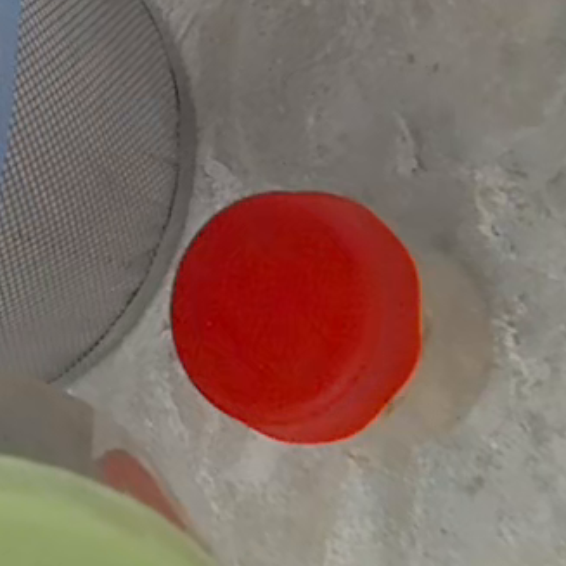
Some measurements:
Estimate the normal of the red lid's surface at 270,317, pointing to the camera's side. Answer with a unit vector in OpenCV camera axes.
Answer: x=-0.32, y=-0.07, z=-0.95
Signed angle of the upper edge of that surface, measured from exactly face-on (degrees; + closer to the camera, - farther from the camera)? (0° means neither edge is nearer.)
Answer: -3
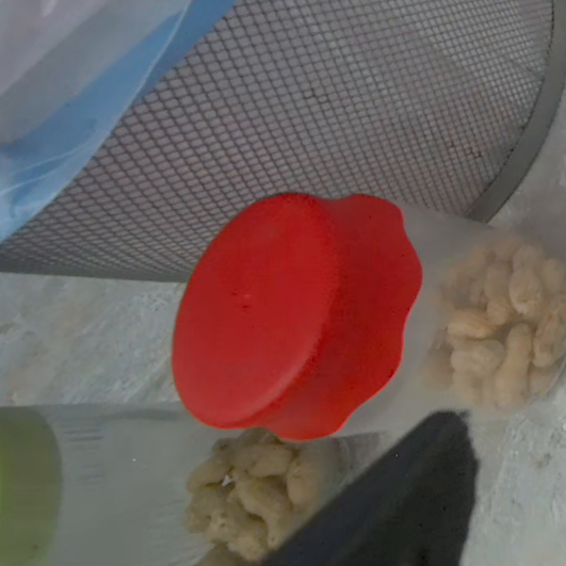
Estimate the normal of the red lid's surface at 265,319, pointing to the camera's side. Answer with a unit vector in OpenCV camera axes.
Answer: x=-0.74, y=-0.14, z=-0.66
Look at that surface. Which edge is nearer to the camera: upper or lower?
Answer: lower
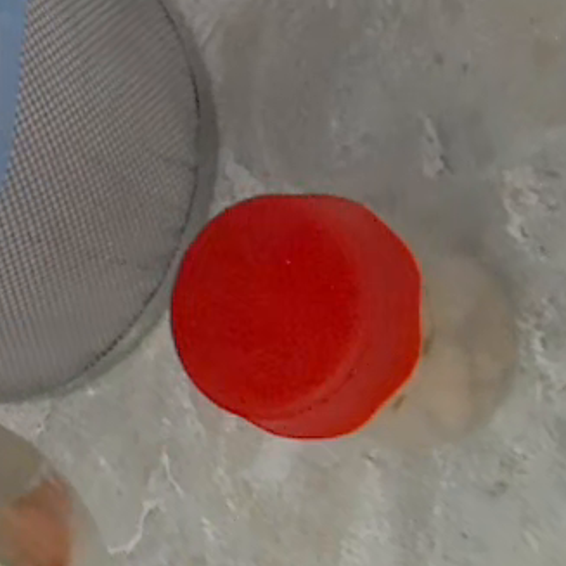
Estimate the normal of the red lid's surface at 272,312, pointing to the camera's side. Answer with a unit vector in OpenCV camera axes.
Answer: x=-0.37, y=-0.09, z=-0.93
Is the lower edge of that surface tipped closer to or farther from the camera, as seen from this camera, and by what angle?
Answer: closer by 4 deg
